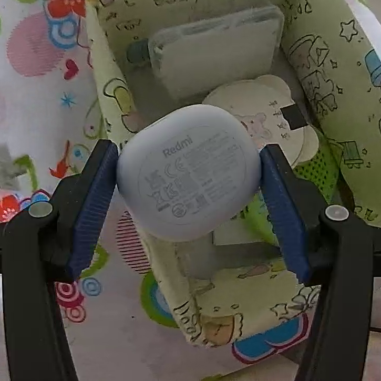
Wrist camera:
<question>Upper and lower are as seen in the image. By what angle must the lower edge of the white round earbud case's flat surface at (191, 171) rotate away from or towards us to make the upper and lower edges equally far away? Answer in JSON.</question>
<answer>{"turn": "towards", "degrees": 1}</answer>
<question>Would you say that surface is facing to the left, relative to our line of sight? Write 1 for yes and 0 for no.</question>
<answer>0</answer>
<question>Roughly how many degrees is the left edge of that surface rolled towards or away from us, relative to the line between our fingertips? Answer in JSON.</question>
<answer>{"direction": "towards", "degrees": 7}</answer>
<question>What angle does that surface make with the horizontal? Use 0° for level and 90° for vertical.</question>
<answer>7°</answer>
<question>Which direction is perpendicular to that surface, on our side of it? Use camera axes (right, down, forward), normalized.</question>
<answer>(0.15, 0.07, -0.99)</answer>
